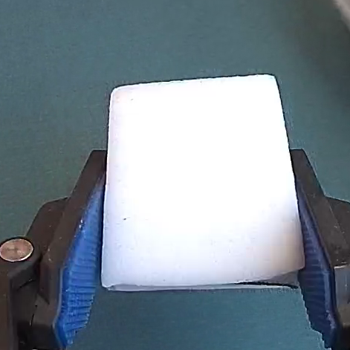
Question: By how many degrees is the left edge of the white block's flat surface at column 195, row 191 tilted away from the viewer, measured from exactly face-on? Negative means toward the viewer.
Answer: 1

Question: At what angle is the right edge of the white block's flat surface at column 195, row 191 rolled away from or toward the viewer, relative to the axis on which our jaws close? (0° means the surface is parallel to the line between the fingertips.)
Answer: 1 degree toward

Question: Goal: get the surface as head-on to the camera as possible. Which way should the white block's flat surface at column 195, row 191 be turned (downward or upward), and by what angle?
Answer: turn it 16 degrees down

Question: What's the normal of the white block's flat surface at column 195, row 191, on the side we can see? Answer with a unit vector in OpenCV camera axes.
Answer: [-0.05, -0.31, -0.95]

